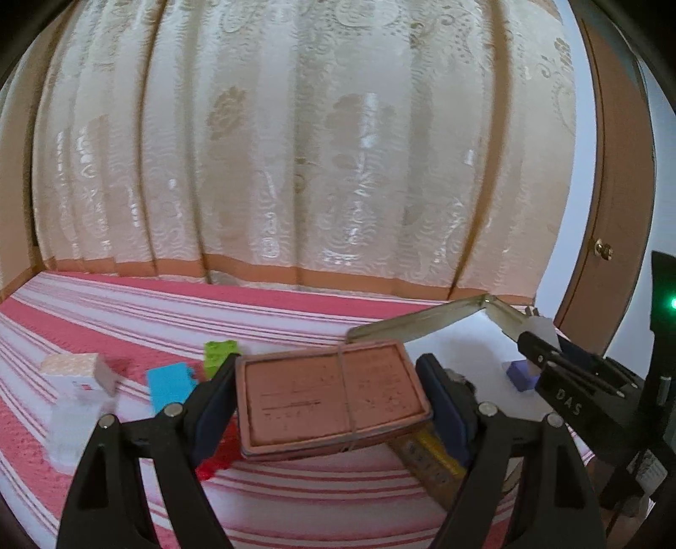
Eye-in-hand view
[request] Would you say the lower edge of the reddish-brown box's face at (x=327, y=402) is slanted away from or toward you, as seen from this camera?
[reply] toward
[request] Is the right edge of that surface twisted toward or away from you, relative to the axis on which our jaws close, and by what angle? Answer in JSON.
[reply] {"direction": "away", "degrees": 6}
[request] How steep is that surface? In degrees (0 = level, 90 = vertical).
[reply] 20°
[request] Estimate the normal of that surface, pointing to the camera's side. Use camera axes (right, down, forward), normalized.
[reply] (0.14, -0.72, -0.68)
